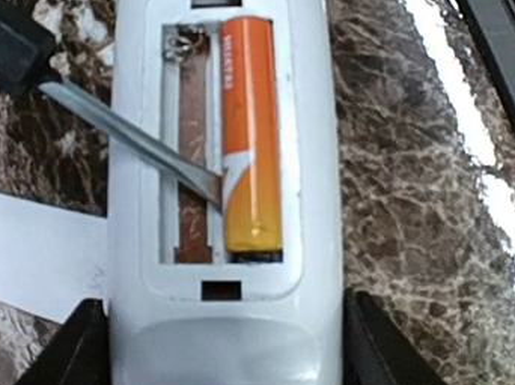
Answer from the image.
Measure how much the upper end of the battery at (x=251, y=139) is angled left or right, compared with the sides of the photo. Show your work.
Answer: Ends: upper (x=244, y=17); lower (x=257, y=261)
Result: Left by 3 deg
